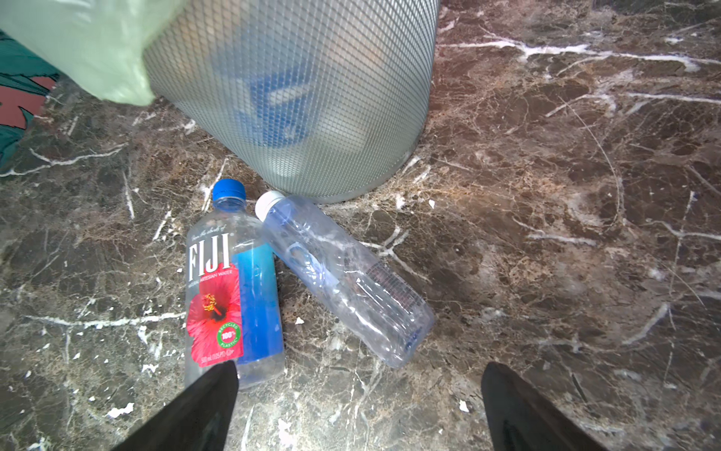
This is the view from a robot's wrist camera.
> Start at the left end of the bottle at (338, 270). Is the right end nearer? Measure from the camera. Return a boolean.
true
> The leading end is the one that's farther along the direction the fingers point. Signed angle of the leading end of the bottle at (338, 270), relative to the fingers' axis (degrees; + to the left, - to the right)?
49
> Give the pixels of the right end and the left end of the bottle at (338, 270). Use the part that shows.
(417, 349) and (261, 195)
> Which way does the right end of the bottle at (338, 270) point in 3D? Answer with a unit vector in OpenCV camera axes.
(0.72, 0.57, -0.40)
